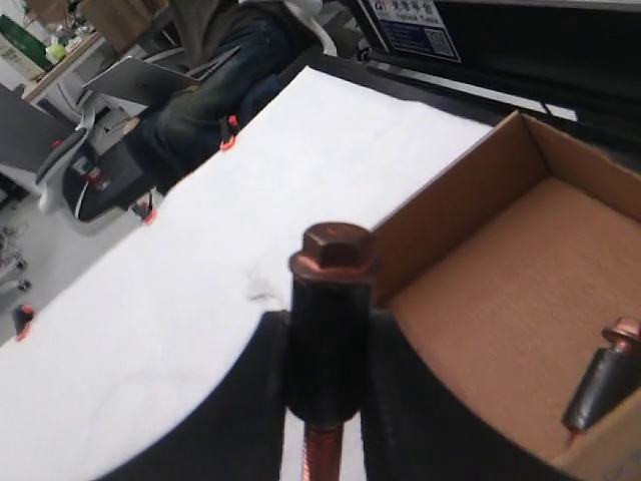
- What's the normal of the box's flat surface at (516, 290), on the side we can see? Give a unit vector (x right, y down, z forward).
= (-0.57, -0.57, -0.59)
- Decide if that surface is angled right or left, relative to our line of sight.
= Left
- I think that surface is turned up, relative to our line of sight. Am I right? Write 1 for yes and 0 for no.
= 1
